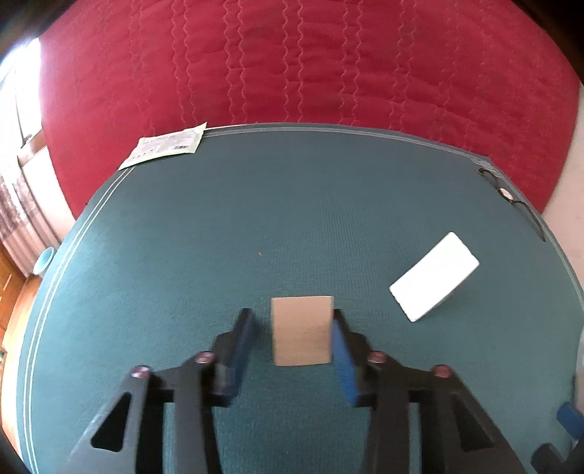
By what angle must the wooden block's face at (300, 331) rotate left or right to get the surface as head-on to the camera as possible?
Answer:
Turn it left by 2 degrees.
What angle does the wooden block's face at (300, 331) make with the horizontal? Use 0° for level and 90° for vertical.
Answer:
43 degrees.
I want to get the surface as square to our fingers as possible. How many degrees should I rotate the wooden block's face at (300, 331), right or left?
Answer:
Turn it right by 1 degree.
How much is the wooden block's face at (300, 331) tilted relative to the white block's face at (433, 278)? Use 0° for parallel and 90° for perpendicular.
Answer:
42 degrees.
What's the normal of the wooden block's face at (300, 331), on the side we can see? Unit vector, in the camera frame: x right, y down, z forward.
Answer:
x=-0.01, y=-0.01, z=-1.00
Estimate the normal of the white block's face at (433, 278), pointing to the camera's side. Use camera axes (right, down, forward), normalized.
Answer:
x=-0.62, y=-0.27, z=-0.73
